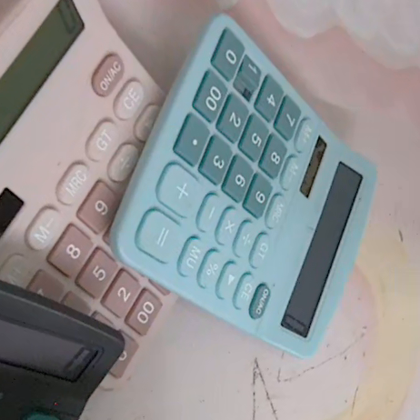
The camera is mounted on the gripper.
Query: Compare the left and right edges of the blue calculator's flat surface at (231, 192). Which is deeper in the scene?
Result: Right.
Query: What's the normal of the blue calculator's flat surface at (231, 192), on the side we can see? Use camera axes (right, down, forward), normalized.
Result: (0.67, 0.10, -0.73)
